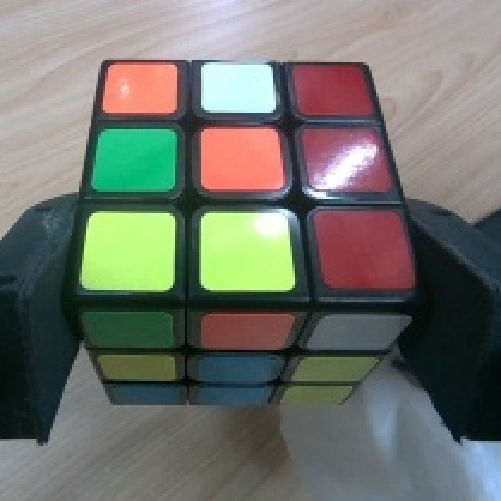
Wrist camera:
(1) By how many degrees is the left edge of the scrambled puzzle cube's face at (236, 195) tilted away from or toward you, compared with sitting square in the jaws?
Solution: 1° toward
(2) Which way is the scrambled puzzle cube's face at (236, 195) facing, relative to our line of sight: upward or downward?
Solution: up
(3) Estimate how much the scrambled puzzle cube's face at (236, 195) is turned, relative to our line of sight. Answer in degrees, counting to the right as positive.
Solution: 7
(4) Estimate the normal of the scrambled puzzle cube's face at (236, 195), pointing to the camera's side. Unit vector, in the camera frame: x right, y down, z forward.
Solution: (0.12, -0.50, -0.86)
